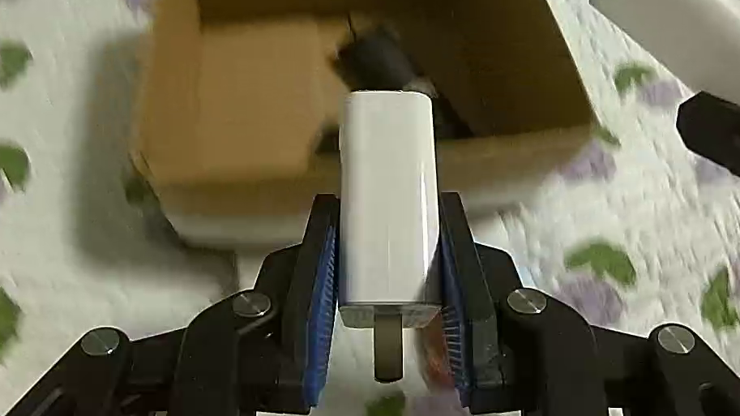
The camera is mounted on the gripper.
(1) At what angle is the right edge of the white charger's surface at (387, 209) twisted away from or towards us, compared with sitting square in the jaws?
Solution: 3° away from us
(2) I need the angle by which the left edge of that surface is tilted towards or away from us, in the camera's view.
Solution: 5° towards us
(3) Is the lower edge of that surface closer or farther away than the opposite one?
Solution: closer
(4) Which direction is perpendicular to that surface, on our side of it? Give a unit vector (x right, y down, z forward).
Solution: (0.05, -0.37, -0.93)
